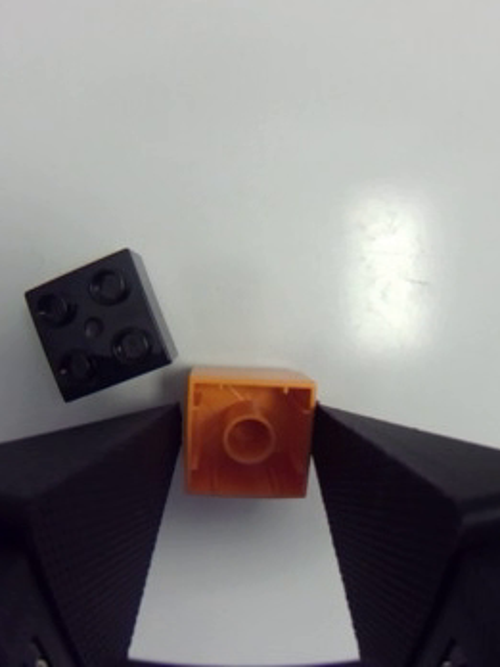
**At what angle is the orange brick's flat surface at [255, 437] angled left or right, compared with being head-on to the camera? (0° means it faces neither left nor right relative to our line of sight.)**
Right by 1°

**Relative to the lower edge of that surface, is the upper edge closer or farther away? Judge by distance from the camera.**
Closer

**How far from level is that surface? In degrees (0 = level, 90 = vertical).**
5°

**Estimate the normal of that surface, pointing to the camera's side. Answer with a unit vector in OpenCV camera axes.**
x=0.00, y=0.12, z=-0.99

